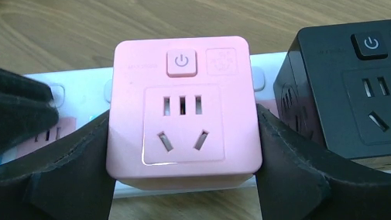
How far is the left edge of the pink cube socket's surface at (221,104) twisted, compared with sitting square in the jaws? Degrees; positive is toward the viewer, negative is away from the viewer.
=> 2
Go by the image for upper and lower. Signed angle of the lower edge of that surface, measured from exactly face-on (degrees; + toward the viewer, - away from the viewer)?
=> 11
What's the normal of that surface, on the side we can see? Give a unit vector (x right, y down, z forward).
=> [0.01, -0.17, -0.99]
